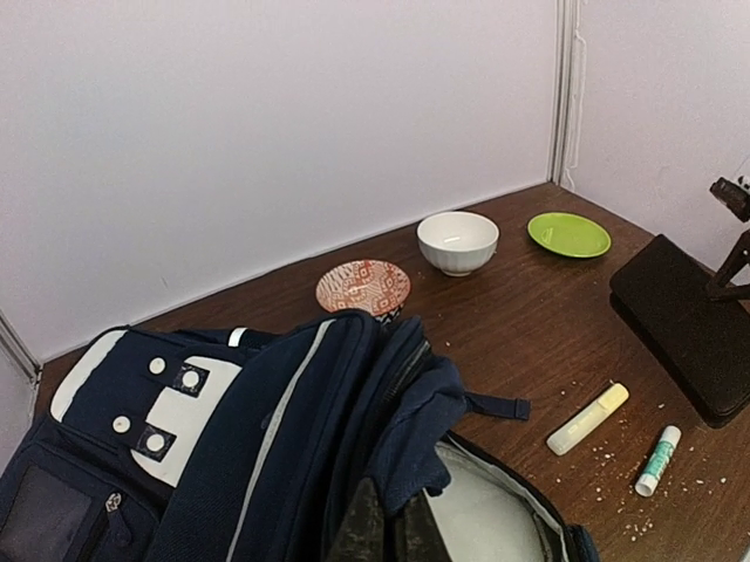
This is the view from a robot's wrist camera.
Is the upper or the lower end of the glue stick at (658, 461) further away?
upper

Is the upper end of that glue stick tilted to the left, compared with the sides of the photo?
no

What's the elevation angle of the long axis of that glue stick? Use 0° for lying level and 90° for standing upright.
0°

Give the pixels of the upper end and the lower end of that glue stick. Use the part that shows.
(676, 426) and (640, 495)

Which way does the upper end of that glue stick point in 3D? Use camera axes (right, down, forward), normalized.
(0.77, -0.44, 0.46)

